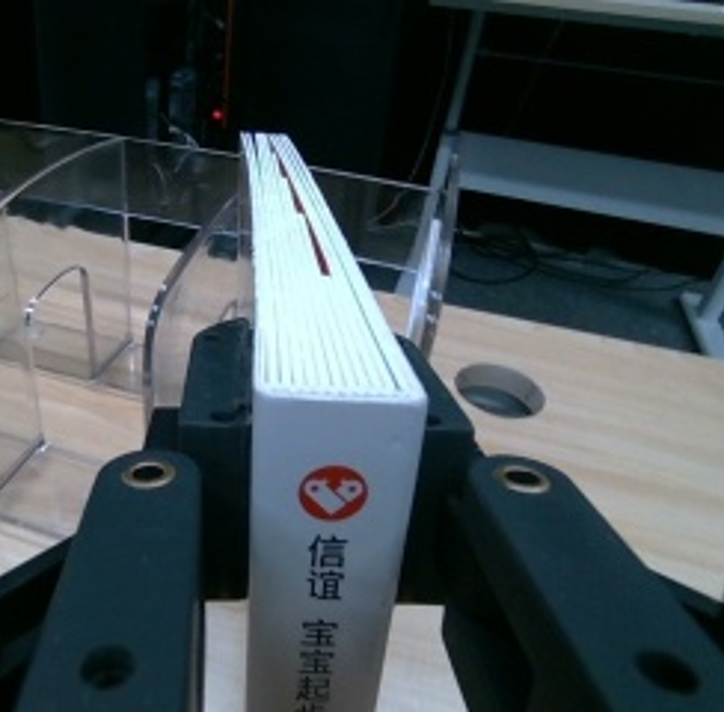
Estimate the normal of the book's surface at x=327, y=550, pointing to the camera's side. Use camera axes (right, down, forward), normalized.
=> (0.18, 0.39, -0.90)
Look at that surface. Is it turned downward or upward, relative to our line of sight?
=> Down.
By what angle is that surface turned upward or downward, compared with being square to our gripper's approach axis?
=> Down by 6°.
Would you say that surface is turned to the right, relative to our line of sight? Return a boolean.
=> True
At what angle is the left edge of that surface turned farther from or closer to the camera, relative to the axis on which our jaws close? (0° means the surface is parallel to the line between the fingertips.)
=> Closer by 1°.
